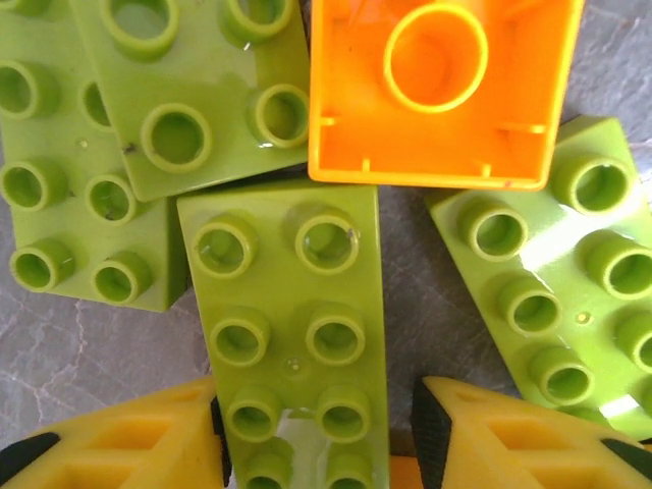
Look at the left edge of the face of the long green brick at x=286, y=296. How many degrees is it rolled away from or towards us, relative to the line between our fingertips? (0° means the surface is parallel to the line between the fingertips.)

2° away

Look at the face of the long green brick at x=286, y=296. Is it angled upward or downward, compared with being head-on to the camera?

down

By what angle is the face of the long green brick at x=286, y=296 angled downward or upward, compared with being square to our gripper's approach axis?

7° up

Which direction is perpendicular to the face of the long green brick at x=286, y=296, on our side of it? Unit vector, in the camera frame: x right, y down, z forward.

(-0.04, 0.32, -0.95)

